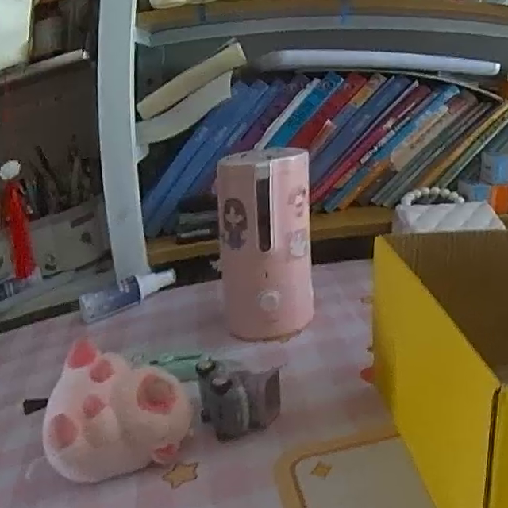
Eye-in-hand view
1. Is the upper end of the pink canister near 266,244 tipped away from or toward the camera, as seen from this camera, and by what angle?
17° toward
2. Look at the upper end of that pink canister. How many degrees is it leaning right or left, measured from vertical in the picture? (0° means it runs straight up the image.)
1° left
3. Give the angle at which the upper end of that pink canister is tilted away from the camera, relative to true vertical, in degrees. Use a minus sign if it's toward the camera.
0
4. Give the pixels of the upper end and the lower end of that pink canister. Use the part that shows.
266,148 and 271,341
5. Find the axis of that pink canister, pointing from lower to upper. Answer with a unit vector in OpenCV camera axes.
(-0.08, -0.95, -0.29)
